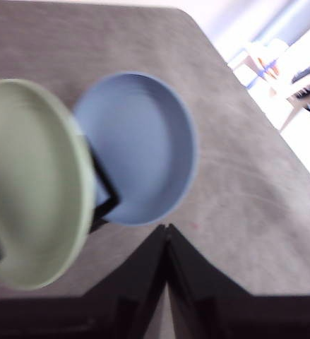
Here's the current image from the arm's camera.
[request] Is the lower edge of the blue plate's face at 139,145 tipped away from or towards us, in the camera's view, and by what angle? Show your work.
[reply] Normal (right, down, forward): x=-0.45, y=0.13, z=-0.89
Result: 4° away.
